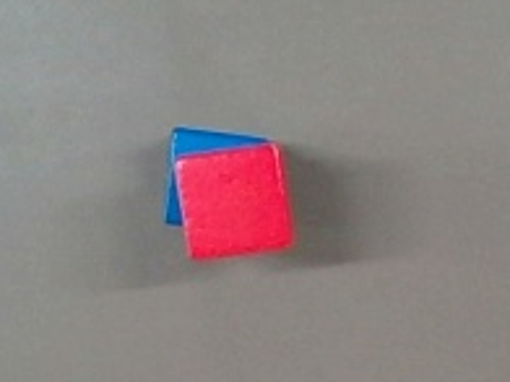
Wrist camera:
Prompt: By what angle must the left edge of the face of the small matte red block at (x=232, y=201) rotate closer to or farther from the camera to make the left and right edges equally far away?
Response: Turn it closer to the camera by 4 deg

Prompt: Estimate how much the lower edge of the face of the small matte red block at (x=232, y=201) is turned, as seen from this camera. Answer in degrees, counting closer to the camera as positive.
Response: -3

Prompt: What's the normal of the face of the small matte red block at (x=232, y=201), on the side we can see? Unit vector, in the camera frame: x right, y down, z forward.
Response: x=-0.04, y=0.05, z=-1.00

